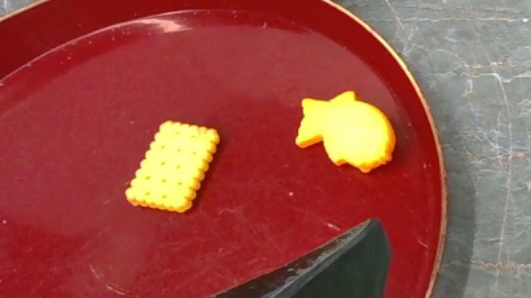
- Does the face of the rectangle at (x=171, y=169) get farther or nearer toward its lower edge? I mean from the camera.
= nearer
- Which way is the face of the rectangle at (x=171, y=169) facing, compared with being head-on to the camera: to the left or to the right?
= to the left
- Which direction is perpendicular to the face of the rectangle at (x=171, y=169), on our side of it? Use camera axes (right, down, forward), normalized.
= [-0.35, -0.41, -0.84]
